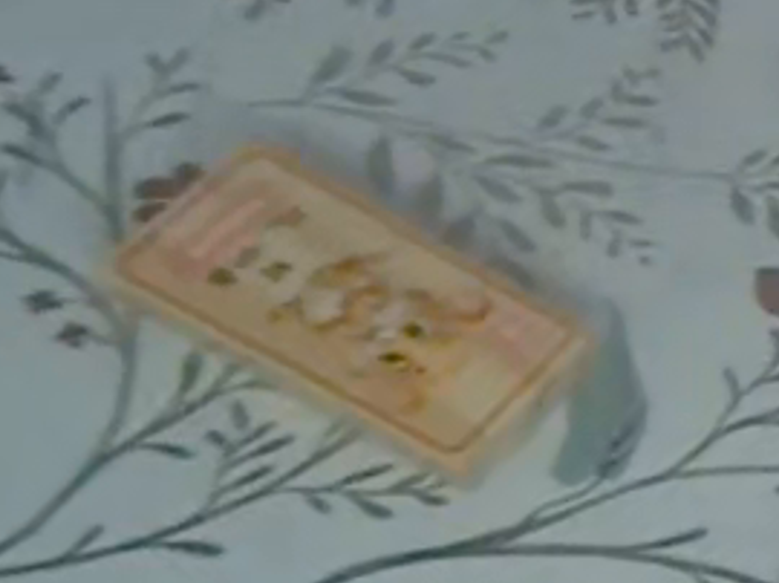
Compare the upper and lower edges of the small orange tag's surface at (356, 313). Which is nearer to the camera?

lower

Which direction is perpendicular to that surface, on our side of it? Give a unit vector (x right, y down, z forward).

x=-0.11, y=-0.38, z=-0.92

